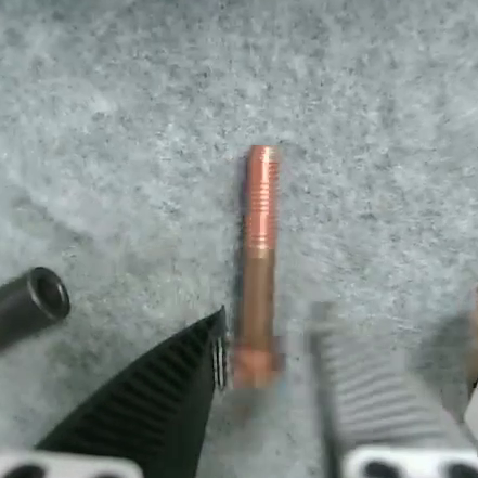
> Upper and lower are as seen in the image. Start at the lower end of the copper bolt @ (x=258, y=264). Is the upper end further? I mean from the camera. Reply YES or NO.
NO
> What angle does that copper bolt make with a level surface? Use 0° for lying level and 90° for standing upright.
9°
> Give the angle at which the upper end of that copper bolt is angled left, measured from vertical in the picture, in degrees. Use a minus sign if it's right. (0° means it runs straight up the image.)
-3
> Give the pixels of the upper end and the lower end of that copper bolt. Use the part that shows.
(x=263, y=145) and (x=252, y=387)
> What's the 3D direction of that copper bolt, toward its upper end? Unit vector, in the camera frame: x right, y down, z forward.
x=0.03, y=-0.96, z=-0.29
